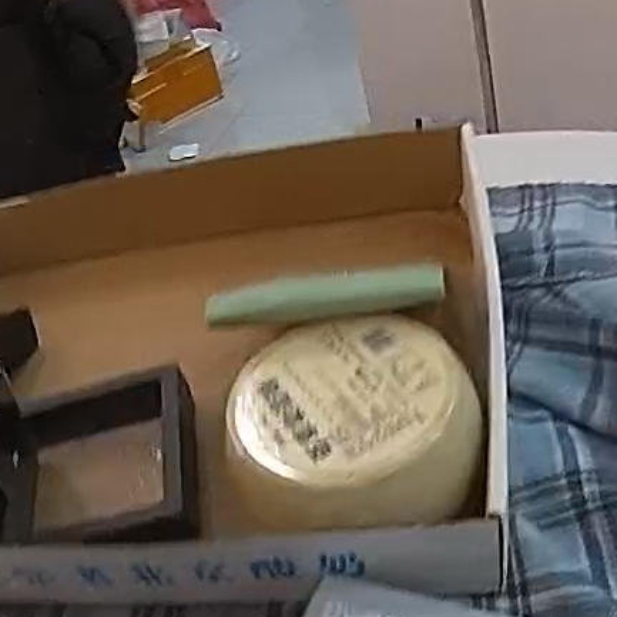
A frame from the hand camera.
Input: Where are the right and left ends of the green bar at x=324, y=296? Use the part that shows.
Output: x=446, y=283 and x=203, y=311
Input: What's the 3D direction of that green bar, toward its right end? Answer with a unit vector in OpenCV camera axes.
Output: (0.99, -0.11, -0.11)
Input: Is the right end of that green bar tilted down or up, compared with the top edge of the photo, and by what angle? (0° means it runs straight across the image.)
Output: Up by 6 deg
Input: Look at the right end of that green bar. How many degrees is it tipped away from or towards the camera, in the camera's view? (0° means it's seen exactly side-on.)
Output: Towards by 5 deg
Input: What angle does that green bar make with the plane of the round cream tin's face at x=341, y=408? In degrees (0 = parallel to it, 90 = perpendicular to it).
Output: 4 deg
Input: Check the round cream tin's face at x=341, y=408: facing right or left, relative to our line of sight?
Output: Left
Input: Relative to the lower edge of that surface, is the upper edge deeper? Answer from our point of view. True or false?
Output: True
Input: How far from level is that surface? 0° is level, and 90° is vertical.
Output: 1 deg
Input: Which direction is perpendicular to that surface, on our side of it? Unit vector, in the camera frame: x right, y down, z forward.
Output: (-0.23, -0.74, -0.63)
